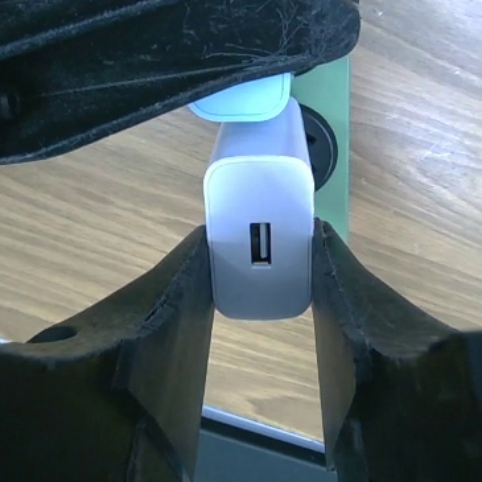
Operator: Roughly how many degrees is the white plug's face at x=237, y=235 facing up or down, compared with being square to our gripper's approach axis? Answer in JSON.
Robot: {"direction": "up", "degrees": 27}
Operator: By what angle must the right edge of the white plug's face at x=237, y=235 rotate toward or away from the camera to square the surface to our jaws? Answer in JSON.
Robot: {"turn": "none", "degrees": 0}
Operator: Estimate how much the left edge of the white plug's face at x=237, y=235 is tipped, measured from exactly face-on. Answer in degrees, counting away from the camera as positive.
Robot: 5
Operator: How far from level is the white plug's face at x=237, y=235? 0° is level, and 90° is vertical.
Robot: 2 degrees
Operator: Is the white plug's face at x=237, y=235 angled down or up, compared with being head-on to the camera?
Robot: down
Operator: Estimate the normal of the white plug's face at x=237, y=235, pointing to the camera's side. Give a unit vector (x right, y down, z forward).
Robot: x=-0.07, y=0.52, z=-0.85
